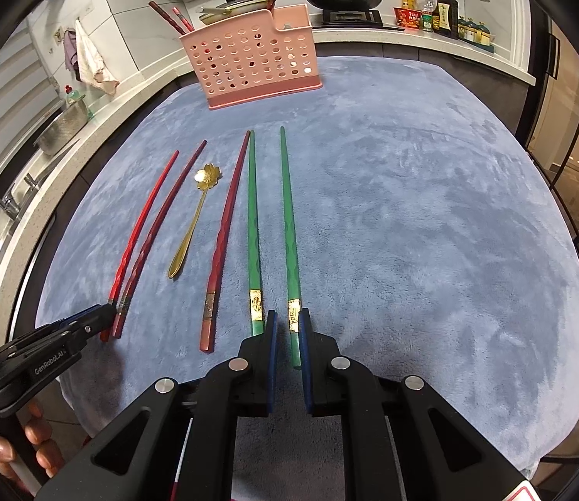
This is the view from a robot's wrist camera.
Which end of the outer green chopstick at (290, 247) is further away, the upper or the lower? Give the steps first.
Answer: Ends: lower (297, 368); upper (283, 126)
Axis, upper to lower (right, down, forward): (0.05, 0.85, -0.53)
Result: the upper end
